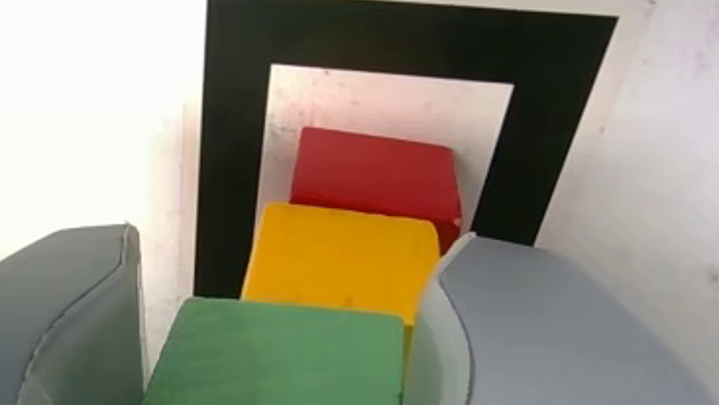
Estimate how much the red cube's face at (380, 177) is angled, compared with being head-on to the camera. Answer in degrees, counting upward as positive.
63
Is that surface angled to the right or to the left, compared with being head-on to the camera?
to the right
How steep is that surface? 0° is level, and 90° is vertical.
89 deg
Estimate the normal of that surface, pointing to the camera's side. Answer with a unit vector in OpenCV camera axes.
[0.16, -0.86, -0.48]
